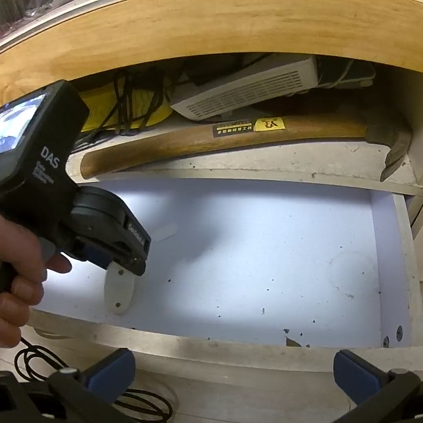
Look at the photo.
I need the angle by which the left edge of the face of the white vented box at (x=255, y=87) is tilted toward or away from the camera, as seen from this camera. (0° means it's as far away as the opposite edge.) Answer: 6 degrees away from the camera.
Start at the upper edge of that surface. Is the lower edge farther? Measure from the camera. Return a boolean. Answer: True
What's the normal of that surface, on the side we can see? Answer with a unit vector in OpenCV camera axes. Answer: x=-0.14, y=0.89, z=-0.42
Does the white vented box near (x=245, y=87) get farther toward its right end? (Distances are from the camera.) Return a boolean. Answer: False
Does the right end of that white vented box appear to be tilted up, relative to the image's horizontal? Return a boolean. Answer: True
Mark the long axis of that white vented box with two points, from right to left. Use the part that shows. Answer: (x=318, y=66) and (x=174, y=115)
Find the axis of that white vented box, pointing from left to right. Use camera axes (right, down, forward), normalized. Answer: x=0.81, y=-0.16, z=-0.56
